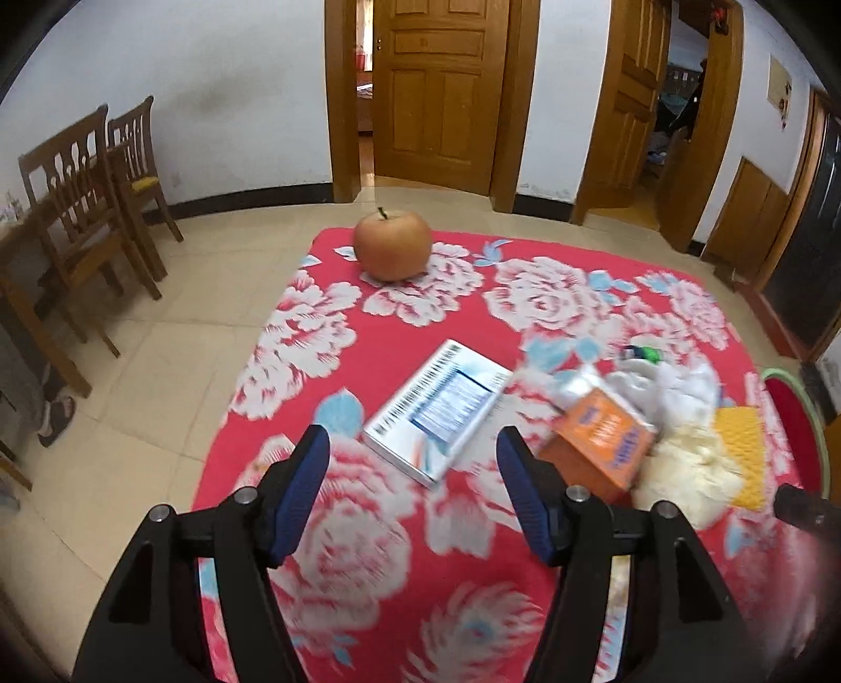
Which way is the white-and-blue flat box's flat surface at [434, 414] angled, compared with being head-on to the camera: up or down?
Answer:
Up.
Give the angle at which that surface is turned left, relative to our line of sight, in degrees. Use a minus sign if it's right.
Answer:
-5
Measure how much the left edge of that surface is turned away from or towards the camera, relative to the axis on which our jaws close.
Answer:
Towards by 1 degree.
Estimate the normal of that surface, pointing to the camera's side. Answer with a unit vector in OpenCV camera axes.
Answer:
x=0.03, y=-0.67, z=-0.74
